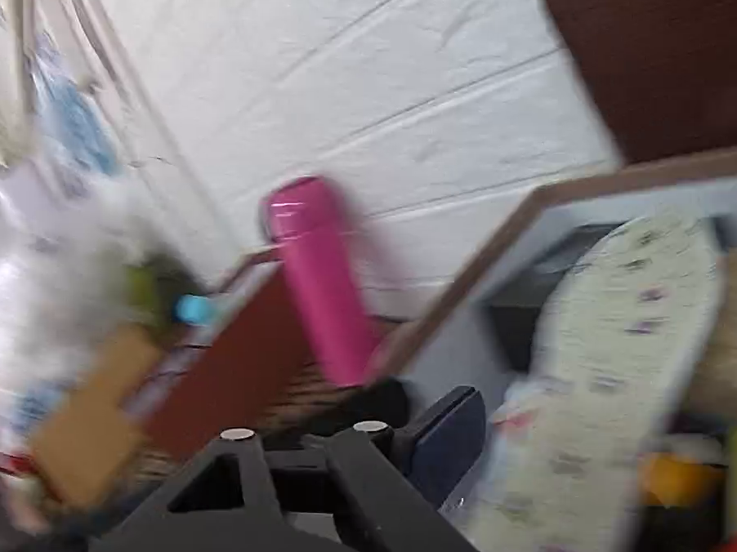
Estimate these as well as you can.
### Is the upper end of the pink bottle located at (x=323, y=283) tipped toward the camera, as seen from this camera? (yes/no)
Yes.

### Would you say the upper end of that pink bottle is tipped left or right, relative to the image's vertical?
Left.

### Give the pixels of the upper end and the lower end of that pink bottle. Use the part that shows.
(x=297, y=179) and (x=356, y=385)

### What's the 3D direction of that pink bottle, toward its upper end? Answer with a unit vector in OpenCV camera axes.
[-0.26, -0.94, -0.20]

